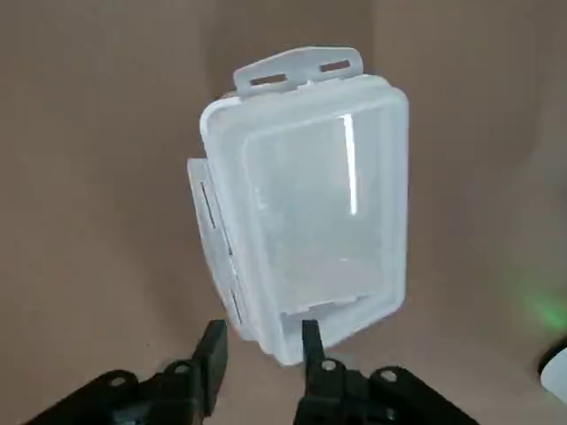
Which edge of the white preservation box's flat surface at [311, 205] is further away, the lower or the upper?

lower

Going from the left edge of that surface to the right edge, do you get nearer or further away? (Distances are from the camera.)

further away

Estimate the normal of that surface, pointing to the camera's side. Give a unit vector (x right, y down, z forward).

[0.23, 0.55, -0.81]

